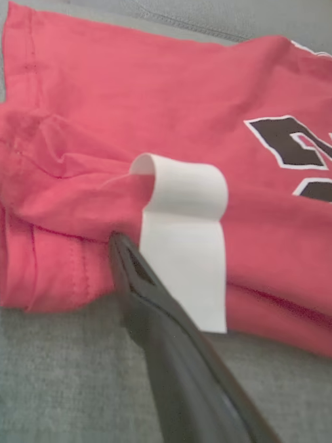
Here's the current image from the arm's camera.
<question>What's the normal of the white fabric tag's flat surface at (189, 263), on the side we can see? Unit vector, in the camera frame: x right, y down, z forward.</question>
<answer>[0.34, -0.25, -0.91]</answer>
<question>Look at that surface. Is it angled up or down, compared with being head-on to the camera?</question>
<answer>up</answer>
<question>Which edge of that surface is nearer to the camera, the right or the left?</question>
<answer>left</answer>
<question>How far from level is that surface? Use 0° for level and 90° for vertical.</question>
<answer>22 degrees</answer>
